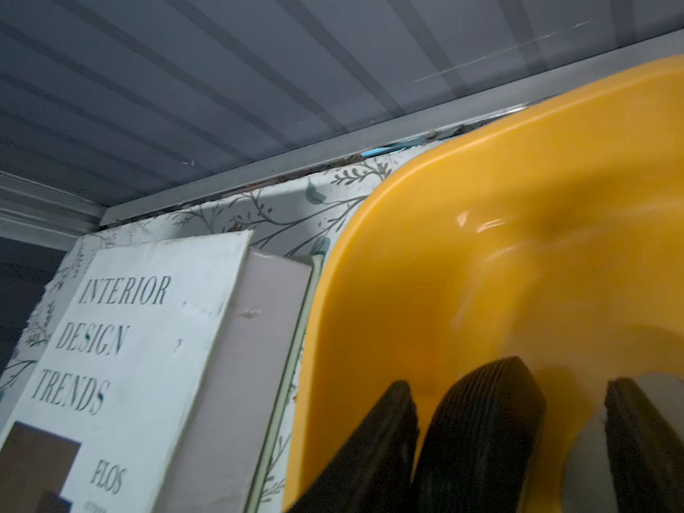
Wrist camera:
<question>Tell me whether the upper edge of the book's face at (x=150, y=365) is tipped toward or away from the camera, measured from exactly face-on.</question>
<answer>away</answer>
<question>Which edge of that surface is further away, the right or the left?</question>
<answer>left</answer>
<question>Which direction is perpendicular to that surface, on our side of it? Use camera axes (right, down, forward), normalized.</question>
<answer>x=-0.71, y=-0.28, z=-0.64</answer>
